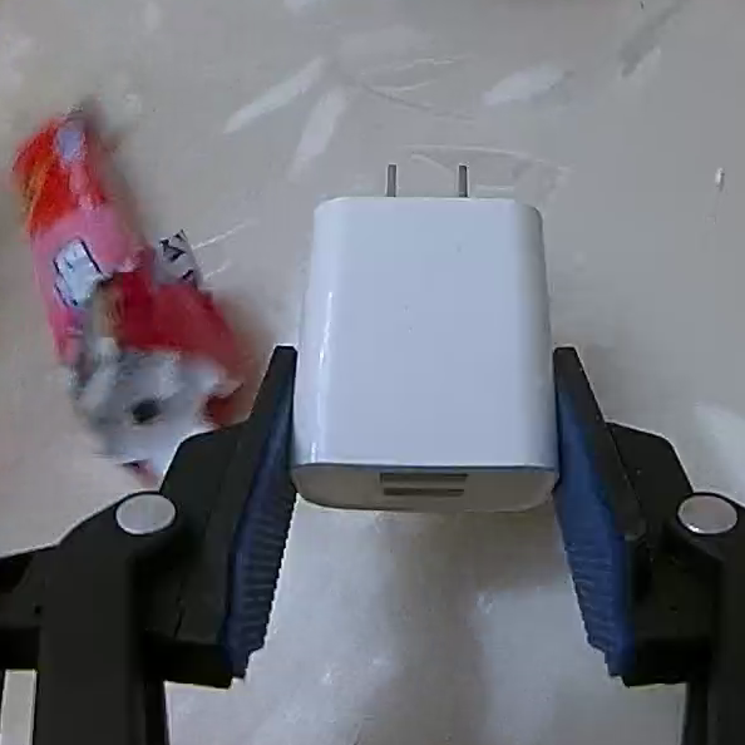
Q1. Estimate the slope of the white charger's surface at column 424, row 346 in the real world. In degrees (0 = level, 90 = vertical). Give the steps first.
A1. Normal (right, down, forward): (-0.05, -0.39, -0.92)
Up: (-0.33, -0.44, -0.83)
Result: 18°.

